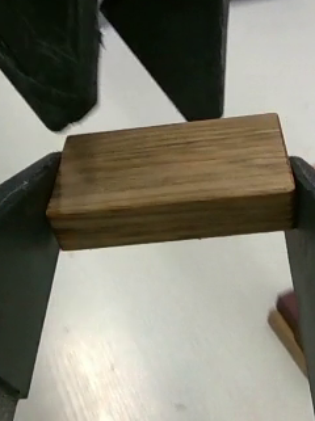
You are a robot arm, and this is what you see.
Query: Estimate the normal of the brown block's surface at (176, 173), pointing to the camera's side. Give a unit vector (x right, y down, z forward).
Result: (-0.16, -0.57, -0.80)
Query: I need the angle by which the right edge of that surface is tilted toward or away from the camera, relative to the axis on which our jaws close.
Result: Toward by 6 deg
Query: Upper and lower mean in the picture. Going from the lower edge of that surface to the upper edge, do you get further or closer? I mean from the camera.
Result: Further
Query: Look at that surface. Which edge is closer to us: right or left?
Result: Right
